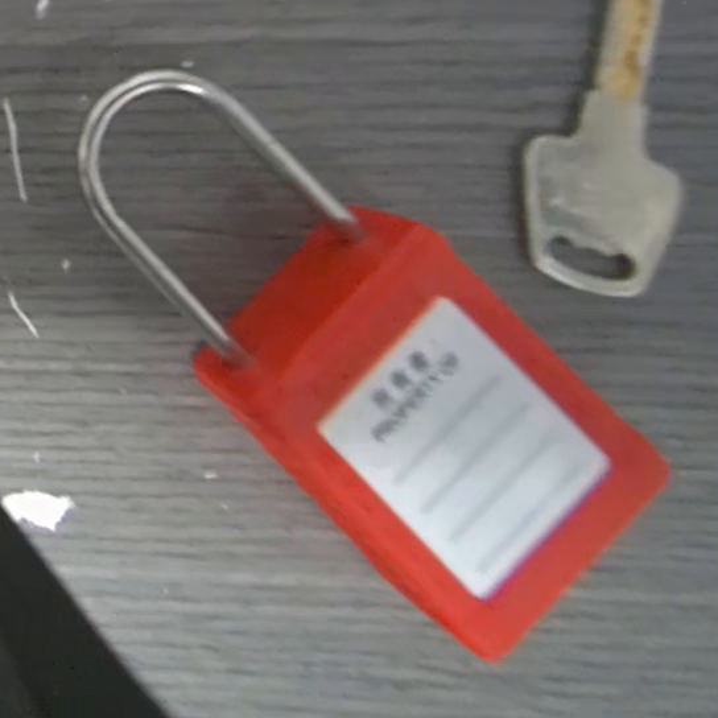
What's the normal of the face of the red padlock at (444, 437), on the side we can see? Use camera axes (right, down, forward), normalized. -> (0.51, 0.21, -0.83)
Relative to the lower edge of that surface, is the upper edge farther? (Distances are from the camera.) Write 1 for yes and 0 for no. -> 0
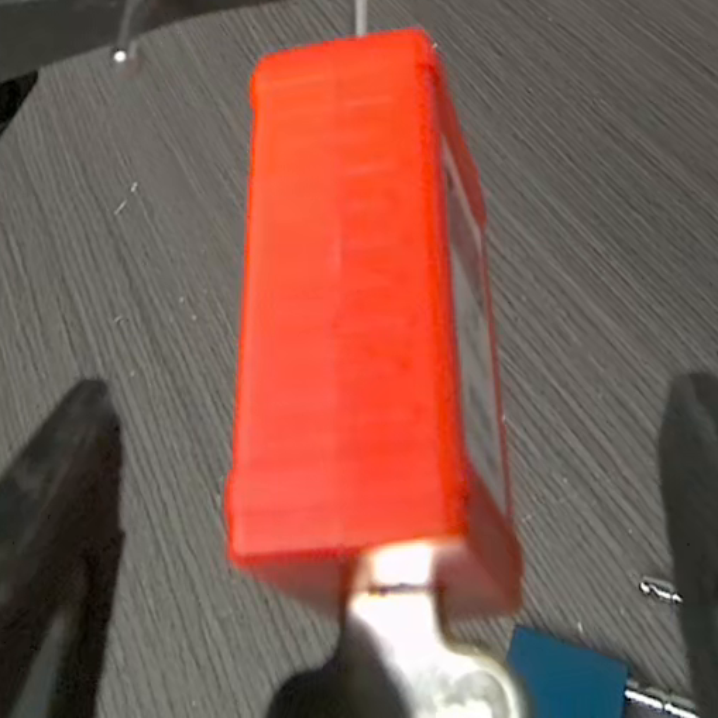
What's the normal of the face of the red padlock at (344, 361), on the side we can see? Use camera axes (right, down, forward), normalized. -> (-0.31, -0.33, -0.89)
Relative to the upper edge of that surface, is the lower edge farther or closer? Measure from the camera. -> closer
